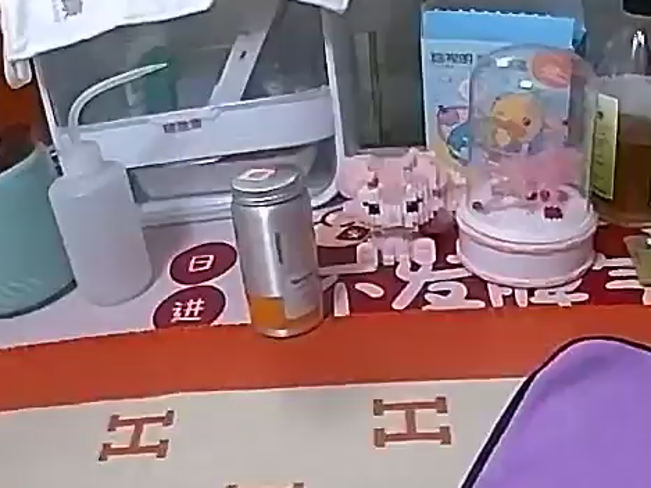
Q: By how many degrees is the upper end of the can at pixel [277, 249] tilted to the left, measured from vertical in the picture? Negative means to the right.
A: 9
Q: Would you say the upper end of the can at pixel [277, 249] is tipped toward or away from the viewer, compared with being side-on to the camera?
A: toward
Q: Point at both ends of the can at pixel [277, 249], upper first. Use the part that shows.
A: [264, 163] and [291, 335]
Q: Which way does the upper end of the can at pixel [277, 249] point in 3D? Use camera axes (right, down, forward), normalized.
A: x=-0.12, y=-0.92, z=-0.36
